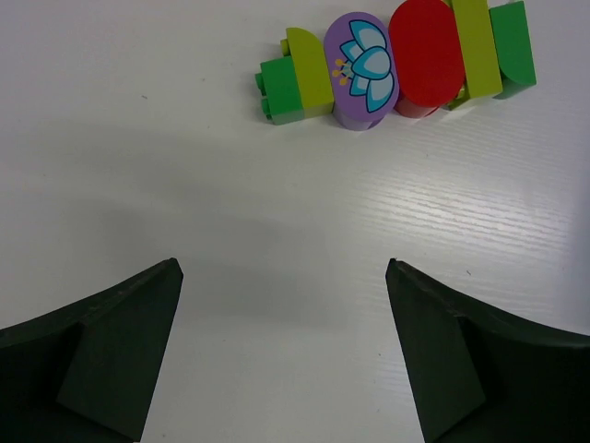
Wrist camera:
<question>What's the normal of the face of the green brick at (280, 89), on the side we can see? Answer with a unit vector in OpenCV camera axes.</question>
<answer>[-0.07, 0.08, -0.99]</answer>
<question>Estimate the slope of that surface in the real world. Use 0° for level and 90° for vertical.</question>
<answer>1°</answer>
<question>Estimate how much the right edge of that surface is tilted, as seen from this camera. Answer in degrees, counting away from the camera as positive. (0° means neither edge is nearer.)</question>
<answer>-6</answer>
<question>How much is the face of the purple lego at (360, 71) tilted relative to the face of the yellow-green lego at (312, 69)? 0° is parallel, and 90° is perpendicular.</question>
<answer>1°</answer>
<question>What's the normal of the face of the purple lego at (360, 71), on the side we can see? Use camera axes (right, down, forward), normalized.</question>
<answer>[-0.05, 0.08, -1.00]</answer>
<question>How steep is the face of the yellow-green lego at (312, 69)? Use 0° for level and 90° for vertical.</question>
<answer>1°</answer>
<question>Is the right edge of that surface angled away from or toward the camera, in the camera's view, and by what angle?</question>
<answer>toward the camera by 1°</answer>
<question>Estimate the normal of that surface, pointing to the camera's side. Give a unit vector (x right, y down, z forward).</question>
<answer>[-0.06, 0.06, -1.00]</answer>
